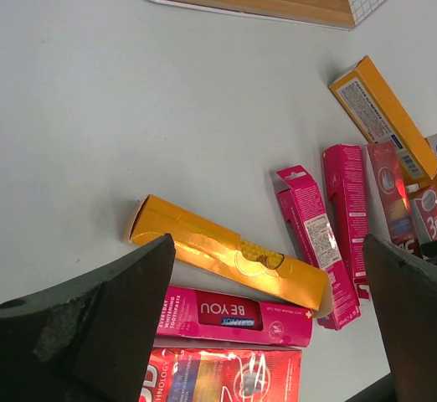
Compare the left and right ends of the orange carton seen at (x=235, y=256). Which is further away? Right
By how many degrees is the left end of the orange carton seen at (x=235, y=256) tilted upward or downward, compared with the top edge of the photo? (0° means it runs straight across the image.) Up by 25°
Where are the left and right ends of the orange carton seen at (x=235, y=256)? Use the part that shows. (x=136, y=209) and (x=334, y=303)
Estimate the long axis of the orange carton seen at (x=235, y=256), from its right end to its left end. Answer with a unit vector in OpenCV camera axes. (-0.84, -0.46, -0.27)
